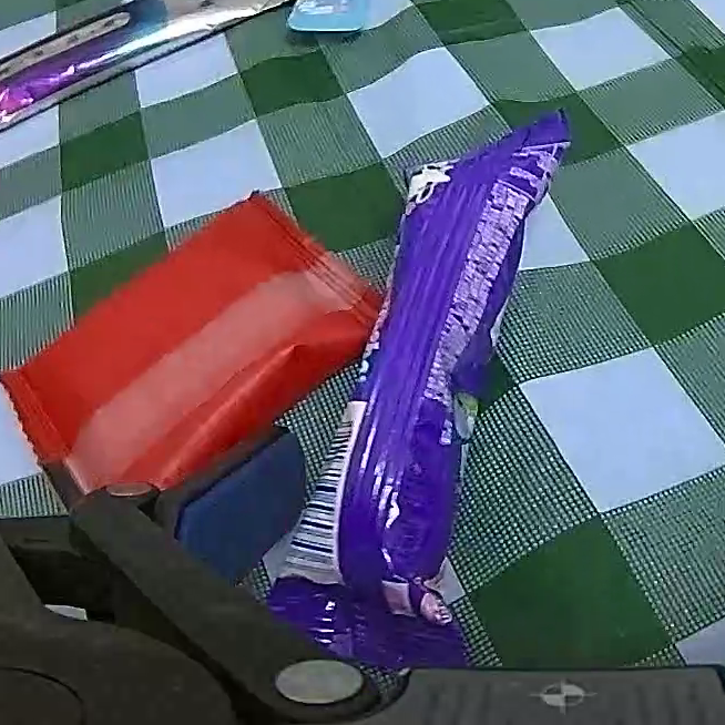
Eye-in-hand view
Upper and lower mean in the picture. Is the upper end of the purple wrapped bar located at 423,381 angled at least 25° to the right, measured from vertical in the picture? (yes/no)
No.
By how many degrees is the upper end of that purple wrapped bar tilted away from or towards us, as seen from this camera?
25° away.
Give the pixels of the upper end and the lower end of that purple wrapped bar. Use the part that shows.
503,97 and 352,664
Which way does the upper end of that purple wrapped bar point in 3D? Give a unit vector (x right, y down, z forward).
x=0.28, y=-0.89, z=0.37
